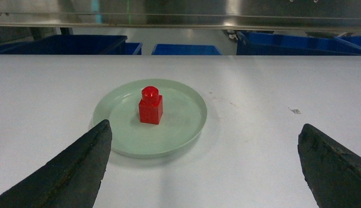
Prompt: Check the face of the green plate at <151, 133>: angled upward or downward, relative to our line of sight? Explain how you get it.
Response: Normal (right, down, forward): x=0.02, y=-0.77, z=-0.64
Result: upward

